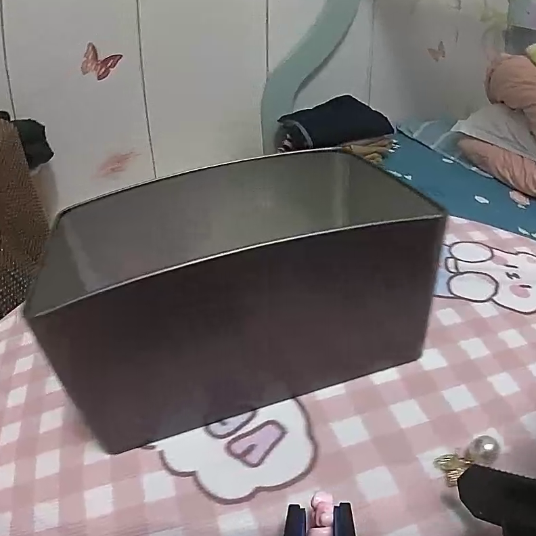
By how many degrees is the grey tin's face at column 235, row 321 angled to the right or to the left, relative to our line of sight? to the right by 17 deg
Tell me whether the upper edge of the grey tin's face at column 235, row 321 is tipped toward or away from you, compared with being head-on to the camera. toward me
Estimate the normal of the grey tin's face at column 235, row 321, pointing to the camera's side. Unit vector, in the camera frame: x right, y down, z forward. x=0.28, y=0.48, z=-0.83
